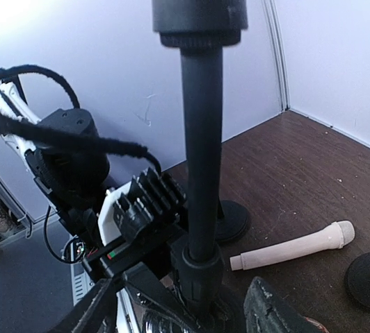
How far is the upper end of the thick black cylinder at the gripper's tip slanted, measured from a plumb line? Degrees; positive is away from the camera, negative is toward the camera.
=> -1
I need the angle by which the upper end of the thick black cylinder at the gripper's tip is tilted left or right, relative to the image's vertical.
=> 0°
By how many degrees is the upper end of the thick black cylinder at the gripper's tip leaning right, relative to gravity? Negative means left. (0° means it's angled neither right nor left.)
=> 13
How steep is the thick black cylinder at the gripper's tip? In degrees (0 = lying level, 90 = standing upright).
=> 77°
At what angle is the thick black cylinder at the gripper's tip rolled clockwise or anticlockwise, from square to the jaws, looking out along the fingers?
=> Anticlockwise by 2°
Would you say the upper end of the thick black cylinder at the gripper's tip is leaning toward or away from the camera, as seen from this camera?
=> Toward the camera
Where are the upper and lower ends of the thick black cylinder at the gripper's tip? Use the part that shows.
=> (202,48) and (201,261)
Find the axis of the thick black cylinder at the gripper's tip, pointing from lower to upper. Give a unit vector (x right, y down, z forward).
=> x=-0.04, y=-0.81, z=-0.58
